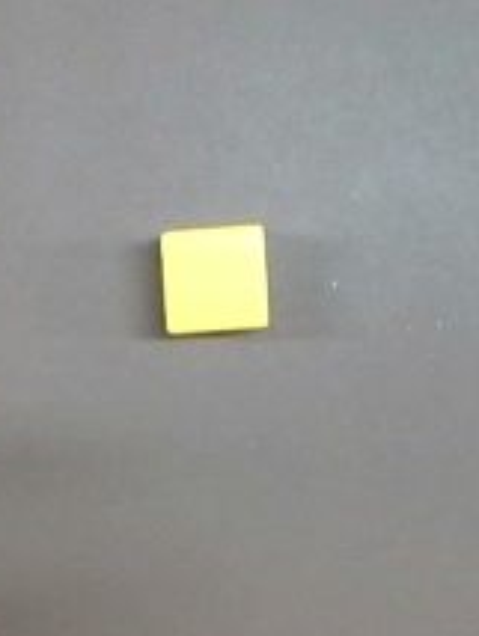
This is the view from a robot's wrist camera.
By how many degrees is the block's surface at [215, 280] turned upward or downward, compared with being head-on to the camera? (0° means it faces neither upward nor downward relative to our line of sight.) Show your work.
Normal (right, down, forward): (0.02, -0.01, -1.00)
Result: Up by 3°.
